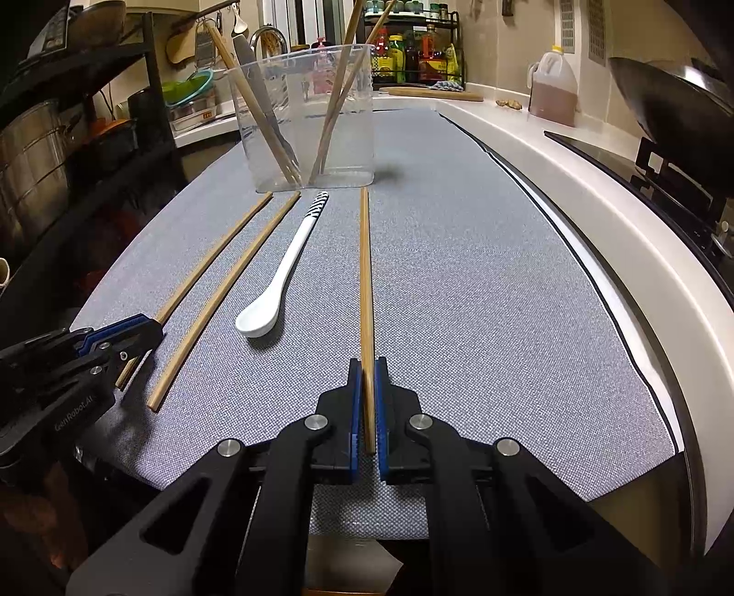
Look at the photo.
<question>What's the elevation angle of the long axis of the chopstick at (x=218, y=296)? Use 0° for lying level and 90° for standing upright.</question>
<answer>1 deg</answer>
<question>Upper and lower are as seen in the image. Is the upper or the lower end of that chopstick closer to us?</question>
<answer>Lower</answer>
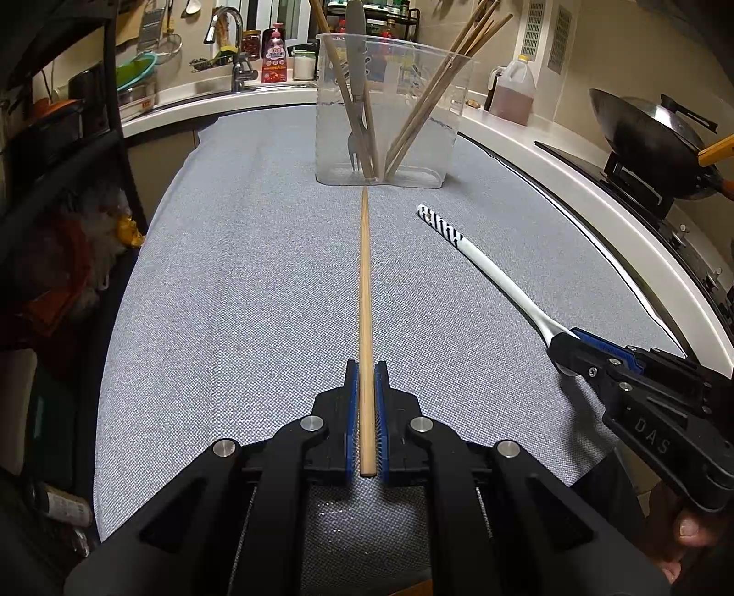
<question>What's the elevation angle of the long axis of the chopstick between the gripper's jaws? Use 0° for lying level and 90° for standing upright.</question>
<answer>3 deg</answer>
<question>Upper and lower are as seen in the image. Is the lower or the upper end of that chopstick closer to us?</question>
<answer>Lower</answer>
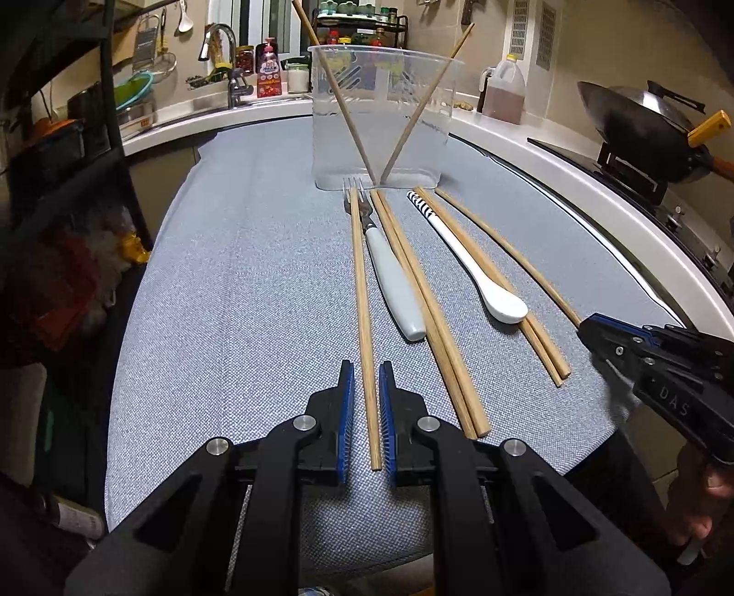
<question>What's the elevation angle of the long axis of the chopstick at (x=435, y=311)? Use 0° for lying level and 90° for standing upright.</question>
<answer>1 deg</answer>
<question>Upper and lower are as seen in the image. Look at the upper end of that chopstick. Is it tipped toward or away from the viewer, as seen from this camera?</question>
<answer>Away</answer>
